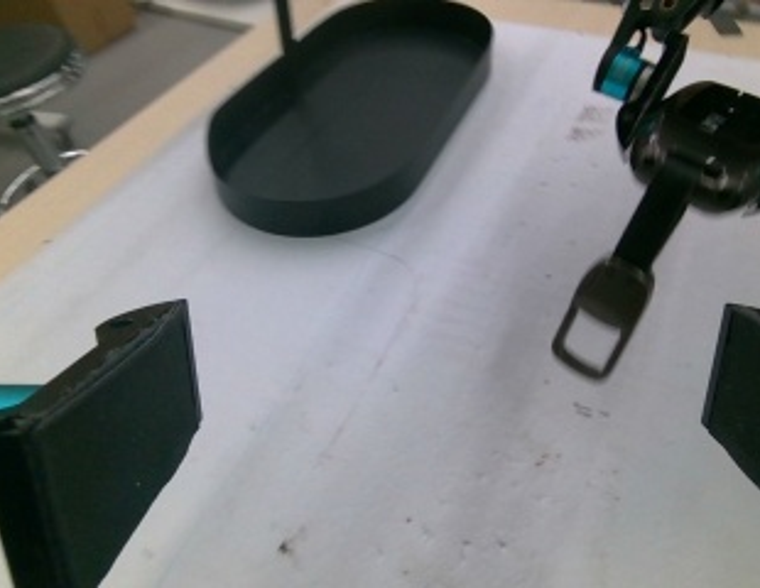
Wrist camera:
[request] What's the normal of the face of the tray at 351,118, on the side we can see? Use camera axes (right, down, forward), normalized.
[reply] (-0.07, -0.62, -0.78)
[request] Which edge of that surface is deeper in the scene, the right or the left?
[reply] left
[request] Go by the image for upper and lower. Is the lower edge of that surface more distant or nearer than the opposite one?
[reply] nearer
